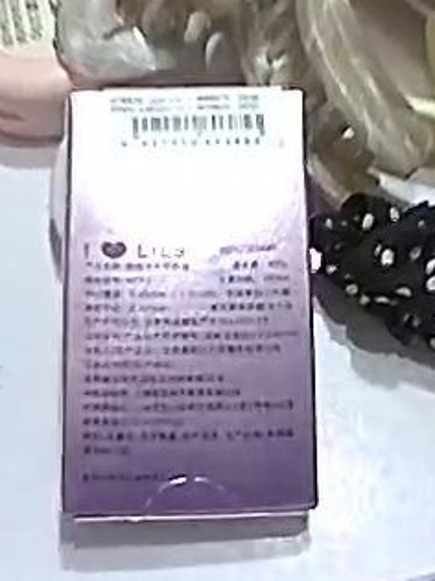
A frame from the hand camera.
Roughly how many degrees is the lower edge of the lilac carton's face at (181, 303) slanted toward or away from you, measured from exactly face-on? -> Toward me by 9 degrees
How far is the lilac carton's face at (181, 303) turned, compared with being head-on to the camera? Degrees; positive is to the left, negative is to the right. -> -3
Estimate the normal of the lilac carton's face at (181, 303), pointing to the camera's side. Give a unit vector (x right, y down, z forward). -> [0.08, -0.16, -0.98]
